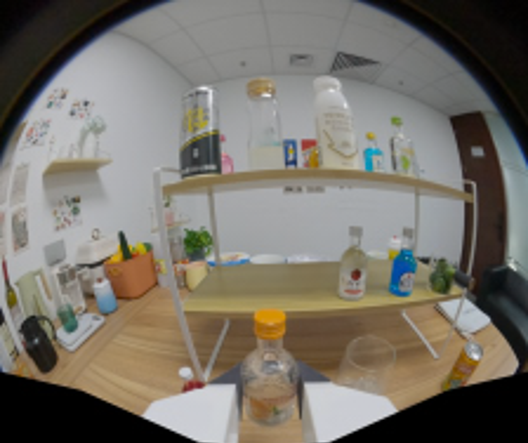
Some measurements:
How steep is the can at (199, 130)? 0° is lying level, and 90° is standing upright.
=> 90°
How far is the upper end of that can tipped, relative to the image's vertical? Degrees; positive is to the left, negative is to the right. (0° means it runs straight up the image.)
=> 0
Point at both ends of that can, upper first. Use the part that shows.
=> (201, 87) and (201, 175)
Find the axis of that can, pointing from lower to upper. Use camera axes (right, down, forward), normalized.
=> [-0.06, -0.99, -0.11]
